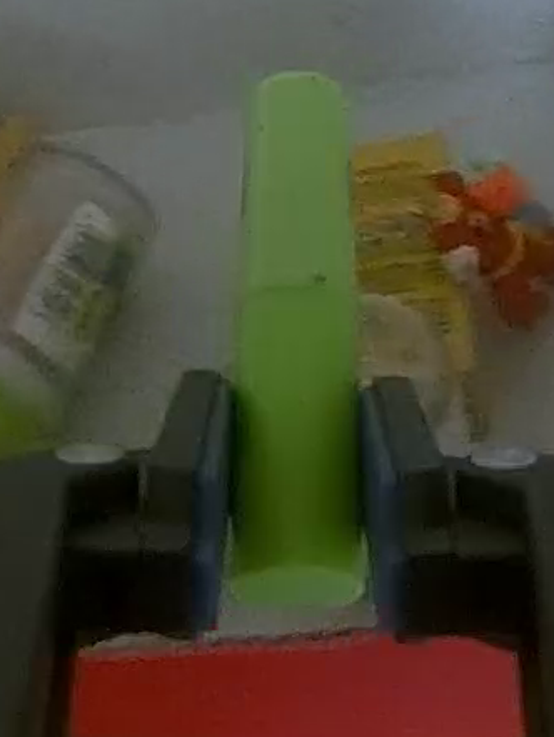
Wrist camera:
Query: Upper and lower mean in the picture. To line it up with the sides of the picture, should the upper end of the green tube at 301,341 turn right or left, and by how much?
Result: 0 deg
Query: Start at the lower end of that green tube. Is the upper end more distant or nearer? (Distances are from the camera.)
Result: more distant
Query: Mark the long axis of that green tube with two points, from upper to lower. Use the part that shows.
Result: 300,74 and 302,607
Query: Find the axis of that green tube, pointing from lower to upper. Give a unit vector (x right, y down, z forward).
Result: (0.01, -0.79, 0.61)
